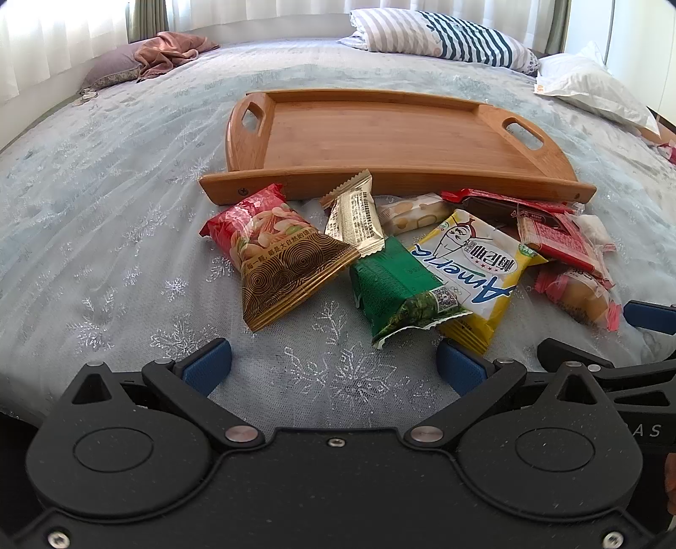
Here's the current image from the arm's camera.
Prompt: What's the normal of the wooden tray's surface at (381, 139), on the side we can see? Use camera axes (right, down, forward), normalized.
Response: (0.03, -0.67, -0.74)

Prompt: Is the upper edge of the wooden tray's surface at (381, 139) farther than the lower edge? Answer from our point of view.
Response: yep

